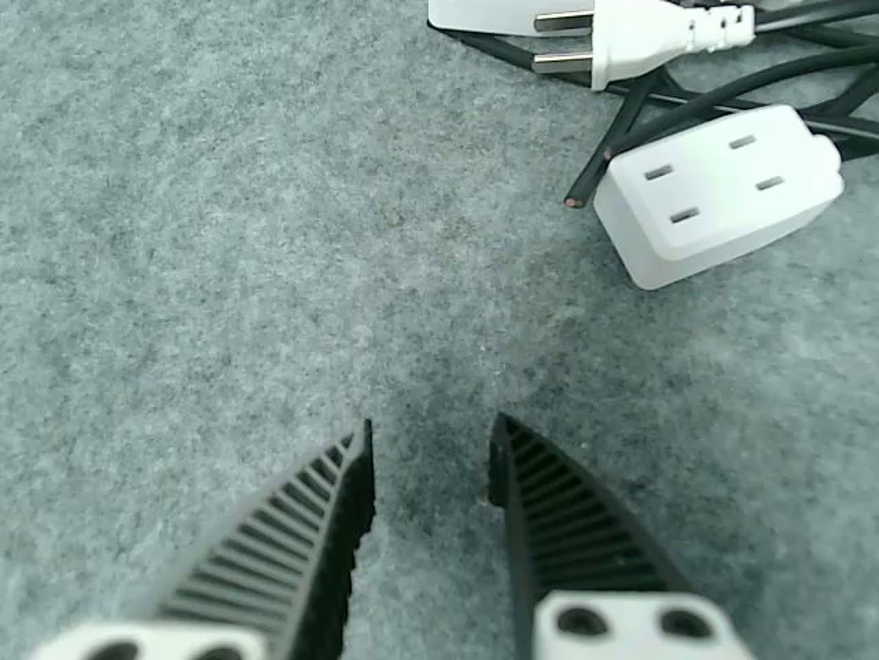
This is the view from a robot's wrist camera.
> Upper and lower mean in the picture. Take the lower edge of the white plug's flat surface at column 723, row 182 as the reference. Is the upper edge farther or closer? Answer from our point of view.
farther
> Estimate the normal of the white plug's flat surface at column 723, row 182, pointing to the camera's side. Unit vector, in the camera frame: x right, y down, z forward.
x=-0.03, y=-0.32, z=-0.95
